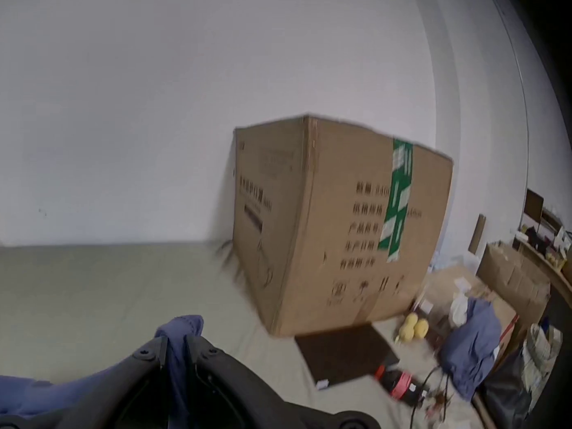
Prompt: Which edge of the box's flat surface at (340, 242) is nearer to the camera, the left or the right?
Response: Left.

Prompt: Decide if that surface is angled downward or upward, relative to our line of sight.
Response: Down.

